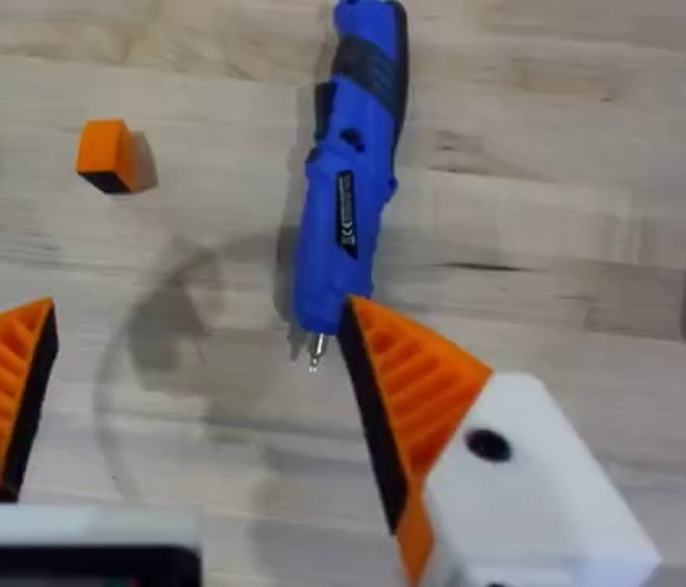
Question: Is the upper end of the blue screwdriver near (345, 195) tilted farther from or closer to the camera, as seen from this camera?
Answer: farther

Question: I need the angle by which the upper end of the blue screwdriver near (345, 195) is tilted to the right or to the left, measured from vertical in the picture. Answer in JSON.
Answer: {"direction": "right", "degrees": 11}

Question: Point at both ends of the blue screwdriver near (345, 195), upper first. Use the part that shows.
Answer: (384, 0) and (310, 369)

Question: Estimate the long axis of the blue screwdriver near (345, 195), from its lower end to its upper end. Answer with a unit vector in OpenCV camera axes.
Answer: [0.19, -0.98, 0.07]

